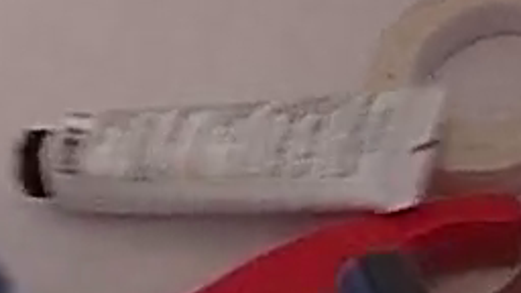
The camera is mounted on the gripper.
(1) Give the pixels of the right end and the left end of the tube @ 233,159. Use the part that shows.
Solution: 449,149 and 16,166
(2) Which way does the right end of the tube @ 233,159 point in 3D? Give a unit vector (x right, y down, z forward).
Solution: x=0.92, y=-0.04, z=-0.38
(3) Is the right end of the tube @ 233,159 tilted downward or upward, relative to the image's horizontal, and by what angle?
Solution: 2 degrees upward
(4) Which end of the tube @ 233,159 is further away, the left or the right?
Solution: The left end
